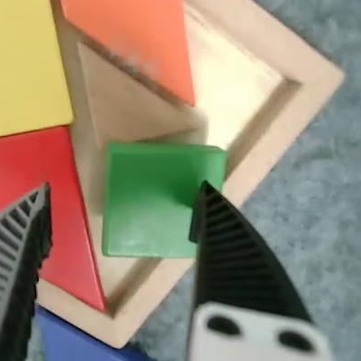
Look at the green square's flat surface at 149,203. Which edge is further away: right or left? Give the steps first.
Normal (right, down, forward): [0.21, 0.34, -0.92]
Result: Right
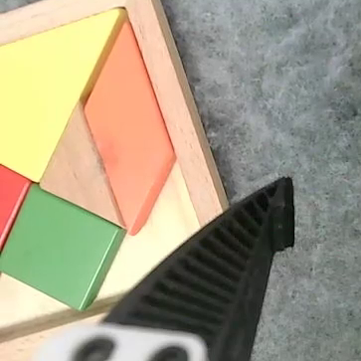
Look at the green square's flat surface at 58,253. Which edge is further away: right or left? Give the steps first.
Normal (right, down, forward): [-0.31, 0.22, -0.92]
Result: Left
